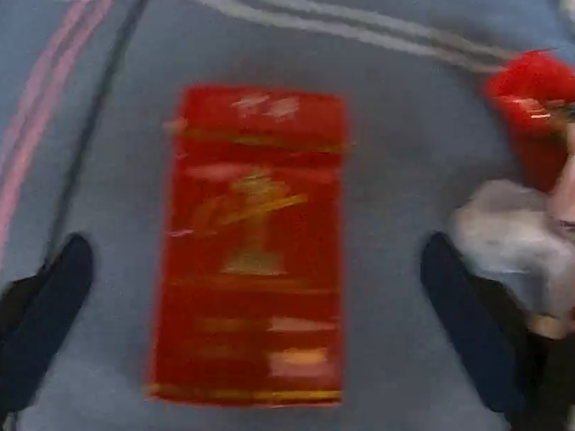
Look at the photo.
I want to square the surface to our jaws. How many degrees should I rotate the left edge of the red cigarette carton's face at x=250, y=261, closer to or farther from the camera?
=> turn it farther from the camera by 4 degrees
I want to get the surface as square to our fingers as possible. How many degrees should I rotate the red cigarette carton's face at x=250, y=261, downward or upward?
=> turn it downward by 42 degrees
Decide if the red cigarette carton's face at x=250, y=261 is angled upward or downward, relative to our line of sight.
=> upward
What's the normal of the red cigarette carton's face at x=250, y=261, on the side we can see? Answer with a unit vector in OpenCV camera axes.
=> x=0.16, y=-0.25, z=-0.96
